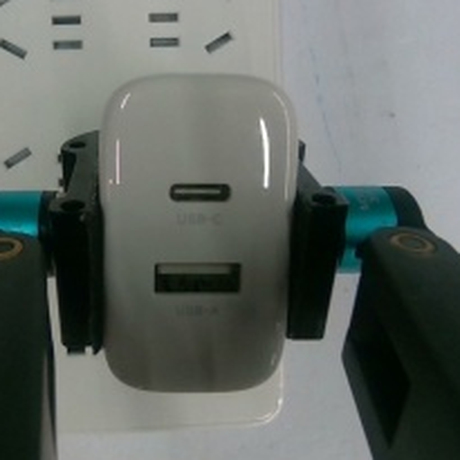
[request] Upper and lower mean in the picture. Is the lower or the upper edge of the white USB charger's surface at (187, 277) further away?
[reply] Lower
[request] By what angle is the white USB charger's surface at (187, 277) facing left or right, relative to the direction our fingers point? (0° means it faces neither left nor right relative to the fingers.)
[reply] Left by 2°
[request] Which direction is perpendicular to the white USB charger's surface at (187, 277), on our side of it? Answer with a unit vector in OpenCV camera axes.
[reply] (0.14, 0.23, -0.96)
